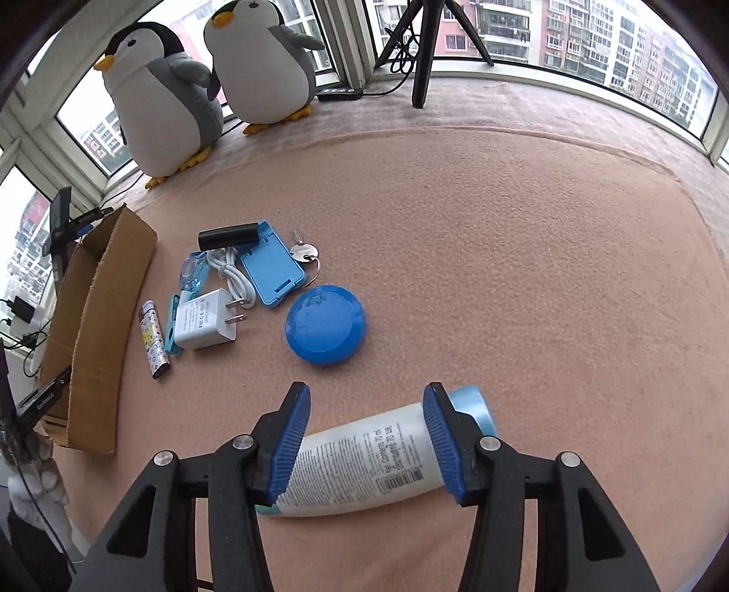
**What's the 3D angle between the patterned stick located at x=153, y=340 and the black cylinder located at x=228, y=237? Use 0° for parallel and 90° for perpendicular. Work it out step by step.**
Ends: upper x=145, y=301; lower x=163, y=378
Axis, lower to upper (right, down, forward): x=-0.61, y=-0.65, z=0.45
Other ends: right x=259, y=232; left x=198, y=242
Other axis, left to right: x=0.97, y=-0.10, z=0.21
Result: 65 degrees

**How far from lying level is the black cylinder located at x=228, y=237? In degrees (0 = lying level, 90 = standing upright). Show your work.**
Ends: right x=259, y=232; left x=198, y=242
Axis, left to right (right, down, forward): x=0.97, y=-0.10, z=0.21
Up: x=-0.19, y=-0.44, z=-0.88
Result: 19 degrees

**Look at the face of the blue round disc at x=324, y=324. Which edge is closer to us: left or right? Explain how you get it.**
Normal (right, down, forward): x=-0.20, y=-0.42, z=-0.88
Result: Right

